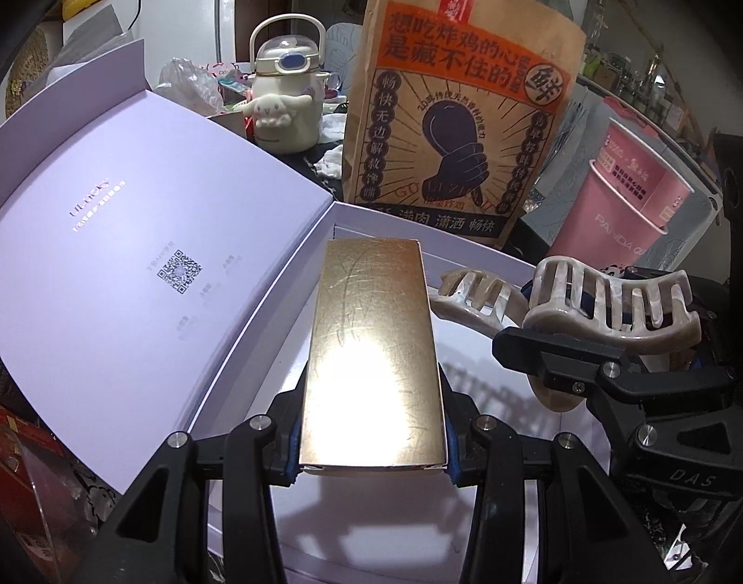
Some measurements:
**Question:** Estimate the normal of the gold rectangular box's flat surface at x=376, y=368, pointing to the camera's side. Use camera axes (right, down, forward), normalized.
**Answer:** x=0.03, y=-0.63, z=-0.78

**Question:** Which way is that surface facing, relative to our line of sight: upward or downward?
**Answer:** up

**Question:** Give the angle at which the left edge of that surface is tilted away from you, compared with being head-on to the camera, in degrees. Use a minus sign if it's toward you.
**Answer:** -3

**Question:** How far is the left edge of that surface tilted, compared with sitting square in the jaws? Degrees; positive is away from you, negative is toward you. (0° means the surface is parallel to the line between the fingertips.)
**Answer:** -1

